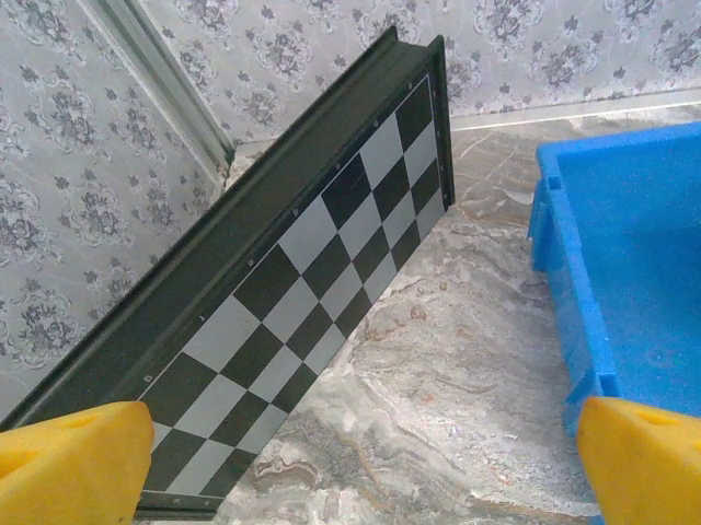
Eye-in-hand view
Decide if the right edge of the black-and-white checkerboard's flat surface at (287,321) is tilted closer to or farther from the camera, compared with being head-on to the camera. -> farther
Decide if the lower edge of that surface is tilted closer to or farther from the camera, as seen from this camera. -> farther
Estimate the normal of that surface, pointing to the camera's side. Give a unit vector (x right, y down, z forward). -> x=0.76, y=0.43, z=-0.49
